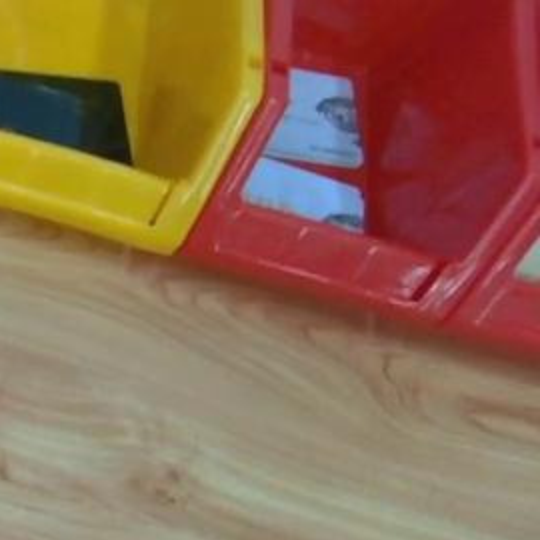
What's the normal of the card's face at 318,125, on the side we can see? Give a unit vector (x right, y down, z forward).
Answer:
x=0.59, y=-0.47, z=-0.65
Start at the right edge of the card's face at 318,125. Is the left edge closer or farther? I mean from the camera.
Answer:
closer
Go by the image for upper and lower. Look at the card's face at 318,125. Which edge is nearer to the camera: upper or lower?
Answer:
lower
